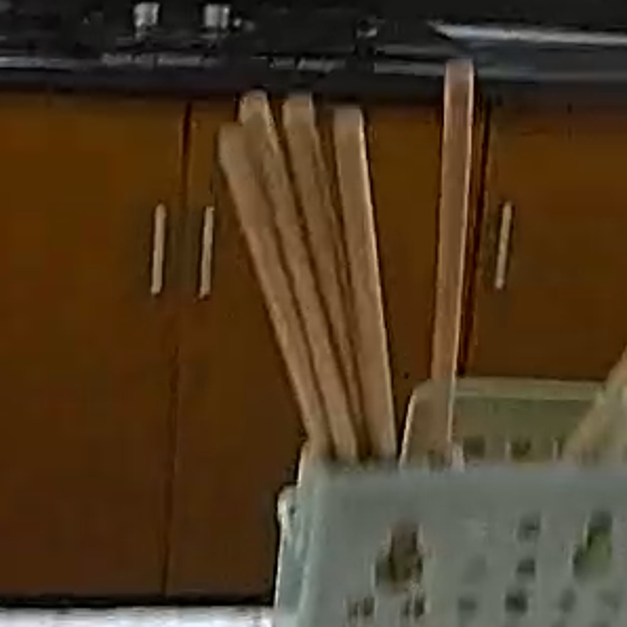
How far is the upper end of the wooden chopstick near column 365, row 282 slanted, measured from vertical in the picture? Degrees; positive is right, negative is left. -6
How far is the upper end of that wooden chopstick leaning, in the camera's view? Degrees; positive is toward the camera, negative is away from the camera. 39
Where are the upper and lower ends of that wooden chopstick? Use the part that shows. column 345, row 107 and column 382, row 457
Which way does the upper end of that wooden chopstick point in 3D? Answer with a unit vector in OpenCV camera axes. (-0.11, -0.76, -0.64)
